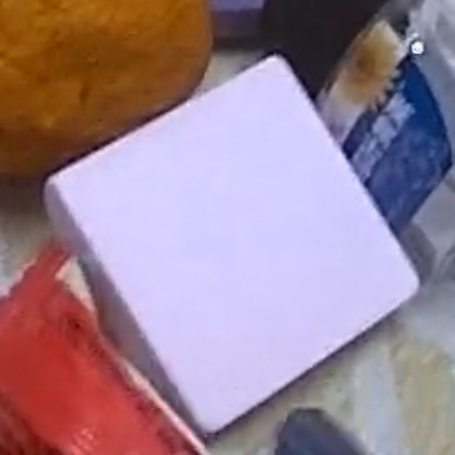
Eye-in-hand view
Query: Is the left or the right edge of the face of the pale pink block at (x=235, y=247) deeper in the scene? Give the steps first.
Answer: Normal (right, down, forward): x=0.33, y=-0.18, z=-0.93
Result: right
